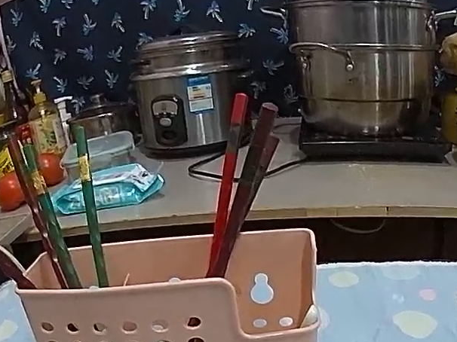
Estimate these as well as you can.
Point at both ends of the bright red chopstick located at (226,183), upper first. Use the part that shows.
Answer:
(242,92) and (212,275)
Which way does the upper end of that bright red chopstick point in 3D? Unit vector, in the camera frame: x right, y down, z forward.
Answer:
(0.16, -0.99, 0.06)
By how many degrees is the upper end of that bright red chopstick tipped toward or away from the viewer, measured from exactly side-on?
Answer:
away from the viewer by 2 deg
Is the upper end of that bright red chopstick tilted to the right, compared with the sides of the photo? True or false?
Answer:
true
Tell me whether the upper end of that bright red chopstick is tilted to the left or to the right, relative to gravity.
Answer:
to the right
